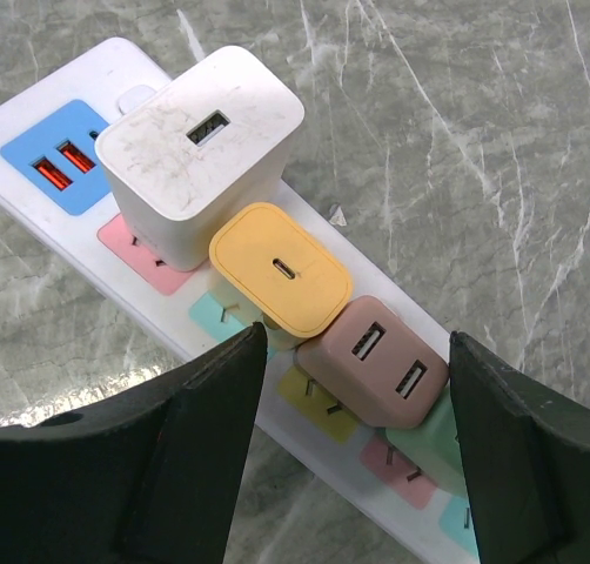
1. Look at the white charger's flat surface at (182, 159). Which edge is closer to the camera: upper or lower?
Lower.
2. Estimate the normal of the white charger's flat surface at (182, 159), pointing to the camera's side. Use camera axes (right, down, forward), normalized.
[0.19, -0.22, -0.96]
